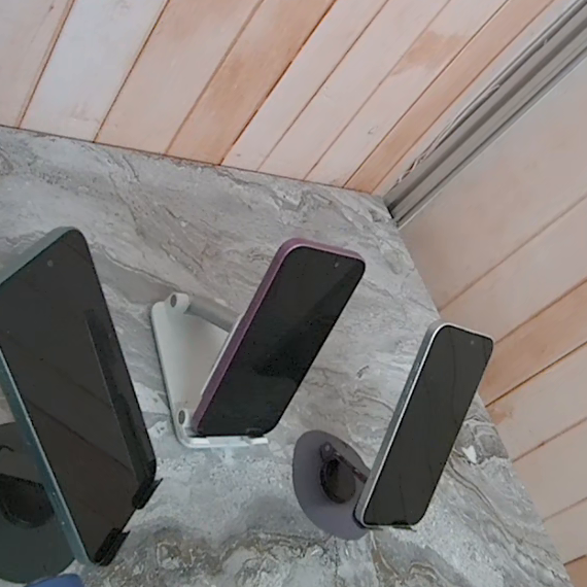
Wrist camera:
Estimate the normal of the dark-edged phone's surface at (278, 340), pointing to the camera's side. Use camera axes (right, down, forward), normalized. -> (0.48, 0.60, -0.64)
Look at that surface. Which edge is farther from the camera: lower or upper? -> lower
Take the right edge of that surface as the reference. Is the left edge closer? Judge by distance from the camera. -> yes
